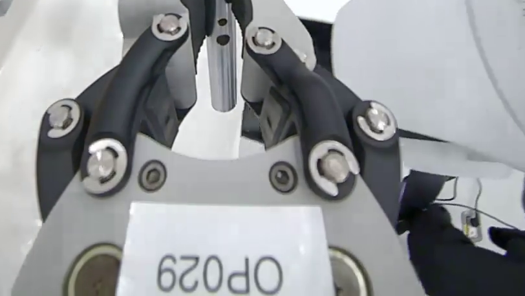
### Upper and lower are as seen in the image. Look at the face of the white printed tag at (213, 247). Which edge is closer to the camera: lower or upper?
the lower edge

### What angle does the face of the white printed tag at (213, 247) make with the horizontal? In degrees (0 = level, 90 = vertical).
35°

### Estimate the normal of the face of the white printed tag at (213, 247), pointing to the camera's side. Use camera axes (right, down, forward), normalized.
[0.10, -0.38, -0.92]

